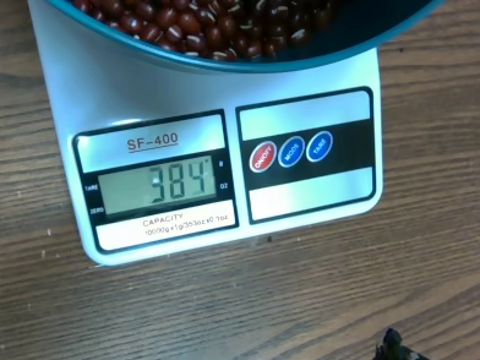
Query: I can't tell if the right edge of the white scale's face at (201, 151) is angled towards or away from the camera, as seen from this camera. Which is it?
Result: away
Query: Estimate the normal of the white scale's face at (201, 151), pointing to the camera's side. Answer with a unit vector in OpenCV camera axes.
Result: [0.29, 0.12, -0.95]
